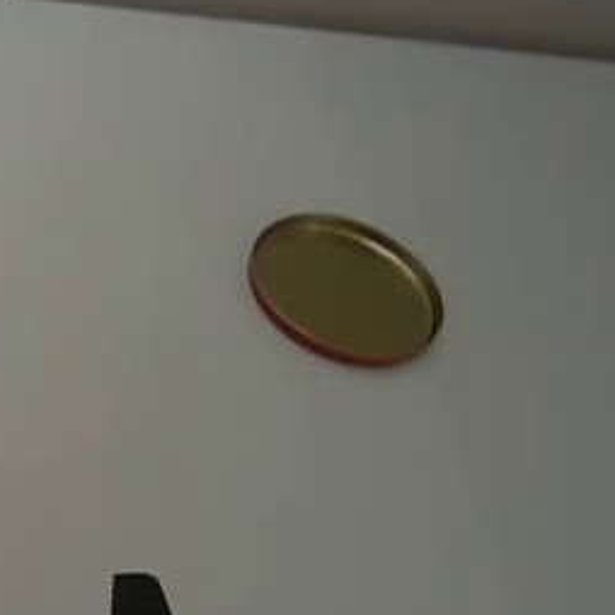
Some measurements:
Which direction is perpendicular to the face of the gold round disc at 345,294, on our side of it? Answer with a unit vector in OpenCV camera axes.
(0.42, -0.57, -0.71)

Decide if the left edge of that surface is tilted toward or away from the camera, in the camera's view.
toward

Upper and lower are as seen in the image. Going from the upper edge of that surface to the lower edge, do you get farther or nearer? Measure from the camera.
nearer

